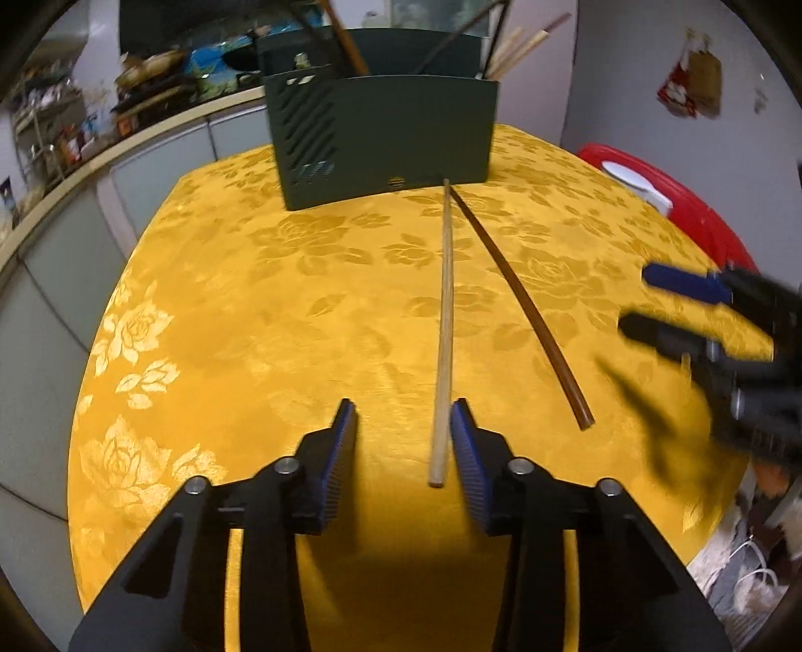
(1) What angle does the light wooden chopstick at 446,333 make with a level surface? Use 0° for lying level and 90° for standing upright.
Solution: 0 degrees.
